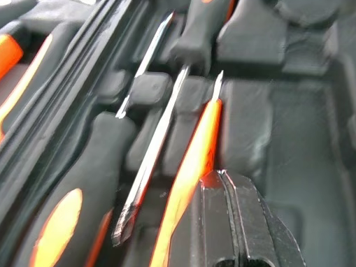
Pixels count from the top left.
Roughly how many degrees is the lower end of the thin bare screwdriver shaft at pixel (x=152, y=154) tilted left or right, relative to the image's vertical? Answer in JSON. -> {"direction": "left", "degrees": 21}
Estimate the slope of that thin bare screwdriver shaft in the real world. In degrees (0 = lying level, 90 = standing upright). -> 2 deg
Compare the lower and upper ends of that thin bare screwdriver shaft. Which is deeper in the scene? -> upper
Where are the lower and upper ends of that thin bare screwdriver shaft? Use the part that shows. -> (x=117, y=245) and (x=186, y=65)
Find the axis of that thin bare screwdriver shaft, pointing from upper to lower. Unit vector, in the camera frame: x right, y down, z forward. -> (-0.28, 0.80, -0.54)
